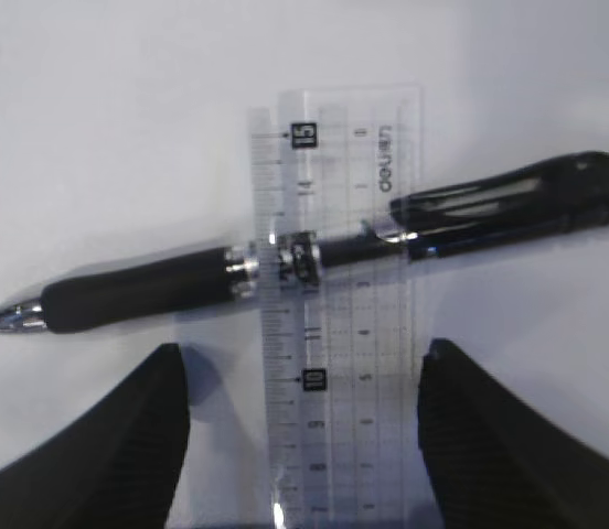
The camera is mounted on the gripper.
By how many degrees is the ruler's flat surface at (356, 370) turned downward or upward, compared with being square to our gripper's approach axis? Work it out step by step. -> Normal (right, down, forward): x=0.18, y=0.21, z=-0.96
Fingers: x=-0.02, y=-0.45, z=0.89
Result: upward by 14 degrees
